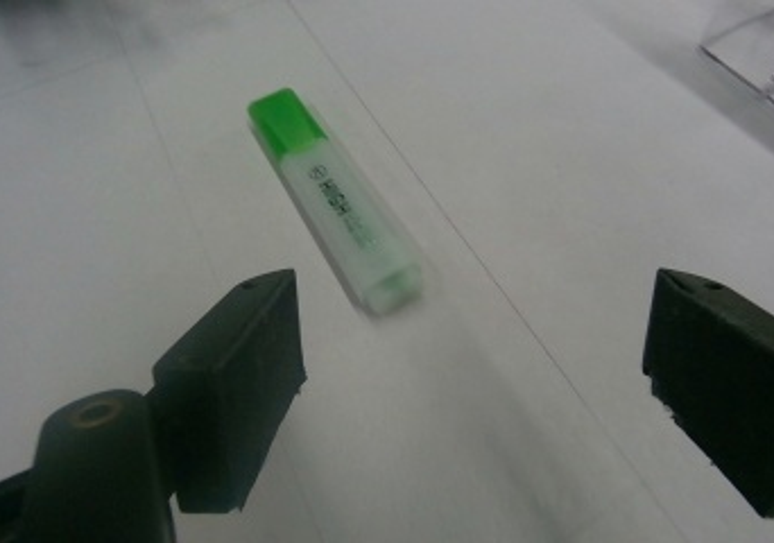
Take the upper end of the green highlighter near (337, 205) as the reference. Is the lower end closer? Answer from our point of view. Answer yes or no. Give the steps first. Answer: Ends: lower (406, 303); upper (262, 97)
Axis, upper to lower (right, down, forward): (0.51, 0.72, -0.48)
Result: yes
